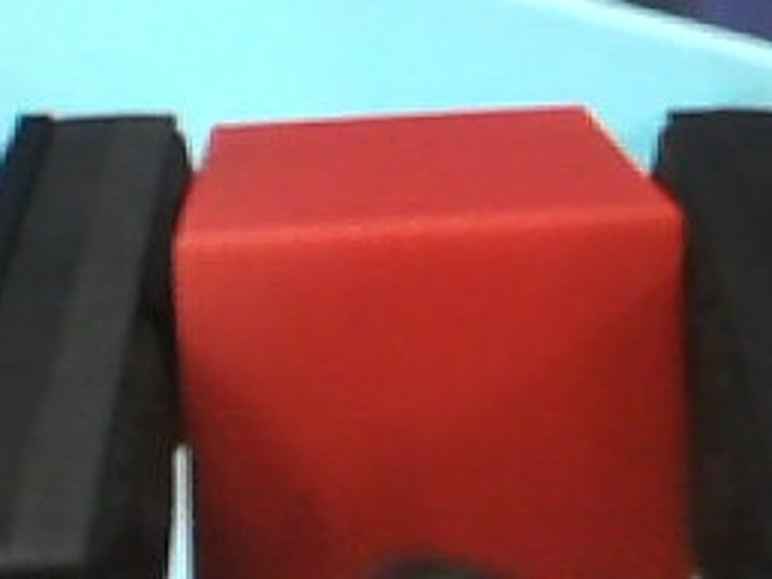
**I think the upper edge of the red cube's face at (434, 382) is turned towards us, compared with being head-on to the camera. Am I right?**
Yes.

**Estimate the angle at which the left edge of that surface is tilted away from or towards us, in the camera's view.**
6° towards.

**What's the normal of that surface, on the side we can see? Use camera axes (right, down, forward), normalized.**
[0.06, 0.48, -0.87]

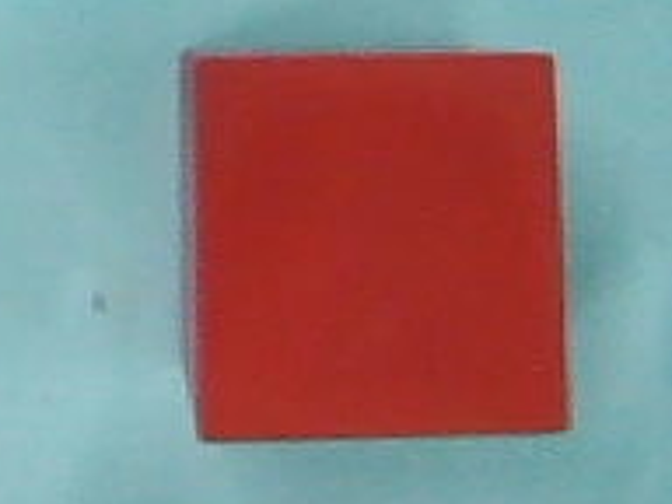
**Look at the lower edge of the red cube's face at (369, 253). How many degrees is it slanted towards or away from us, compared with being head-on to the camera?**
4° away.

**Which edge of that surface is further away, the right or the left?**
Right.

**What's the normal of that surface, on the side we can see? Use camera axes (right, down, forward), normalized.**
[0.15, 0.07, -0.99]

